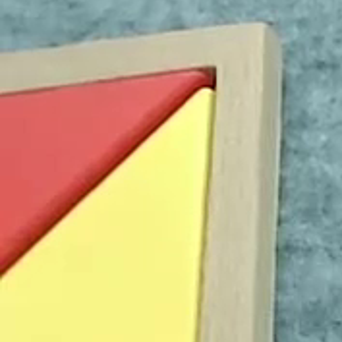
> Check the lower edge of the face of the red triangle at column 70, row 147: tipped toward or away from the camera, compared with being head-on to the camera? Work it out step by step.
Normal (right, down, forward): (-0.47, -0.43, -0.77)
Result: toward
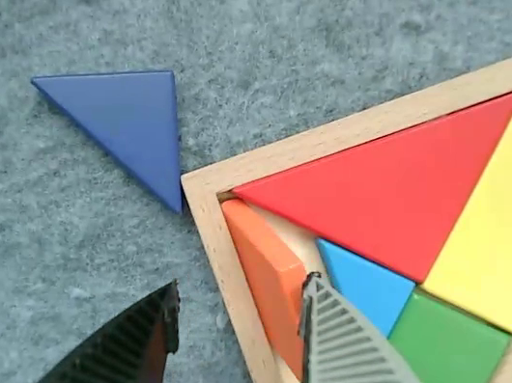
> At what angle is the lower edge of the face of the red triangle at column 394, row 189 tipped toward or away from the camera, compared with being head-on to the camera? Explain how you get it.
Normal (right, down, forward): (0.08, -0.04, -1.00)
Result: toward by 2 degrees
